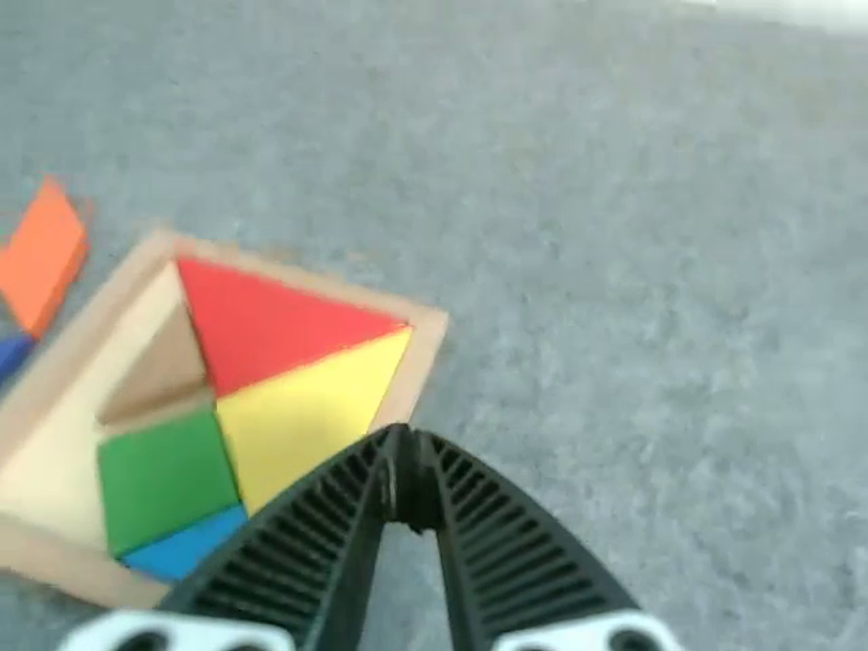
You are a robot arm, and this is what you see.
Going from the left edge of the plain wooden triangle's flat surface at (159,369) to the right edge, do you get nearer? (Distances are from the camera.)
yes
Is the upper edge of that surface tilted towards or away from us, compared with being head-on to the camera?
away
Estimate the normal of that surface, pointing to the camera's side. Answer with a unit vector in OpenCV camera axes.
x=-0.08, y=-0.66, z=-0.75
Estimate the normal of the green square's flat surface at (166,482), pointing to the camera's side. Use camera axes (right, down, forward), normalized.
x=0.05, y=-0.57, z=-0.82
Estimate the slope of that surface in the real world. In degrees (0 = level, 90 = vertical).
1 degree
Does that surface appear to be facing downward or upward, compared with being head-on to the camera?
up
